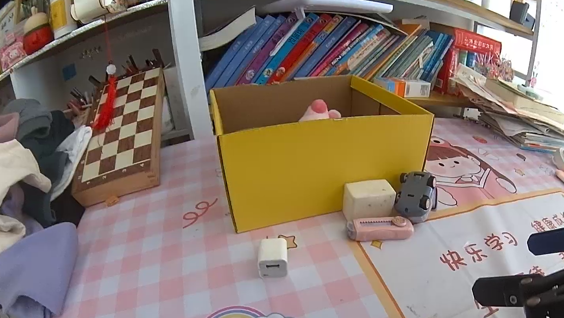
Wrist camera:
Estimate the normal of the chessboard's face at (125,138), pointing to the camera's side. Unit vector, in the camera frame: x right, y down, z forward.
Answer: x=0.04, y=-0.61, z=-0.79
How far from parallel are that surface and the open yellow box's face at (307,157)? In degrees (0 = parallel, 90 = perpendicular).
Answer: 65°
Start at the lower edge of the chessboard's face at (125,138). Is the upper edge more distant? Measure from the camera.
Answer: Yes
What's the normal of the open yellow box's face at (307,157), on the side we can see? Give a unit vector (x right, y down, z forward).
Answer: x=0.25, y=0.45, z=-0.86
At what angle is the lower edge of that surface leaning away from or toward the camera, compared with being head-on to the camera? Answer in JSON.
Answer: {"direction": "away", "degrees": 28}
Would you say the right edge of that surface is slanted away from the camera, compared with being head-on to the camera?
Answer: Yes
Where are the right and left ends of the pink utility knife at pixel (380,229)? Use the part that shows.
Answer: (413,228) and (346,230)
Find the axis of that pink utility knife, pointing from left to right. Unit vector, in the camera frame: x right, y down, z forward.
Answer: x=1.00, y=-0.06, z=-0.07
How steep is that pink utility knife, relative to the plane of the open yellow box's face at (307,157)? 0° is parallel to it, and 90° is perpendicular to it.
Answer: 16°
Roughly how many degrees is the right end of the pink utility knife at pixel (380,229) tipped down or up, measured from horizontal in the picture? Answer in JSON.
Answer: {"direction": "up", "degrees": 2}
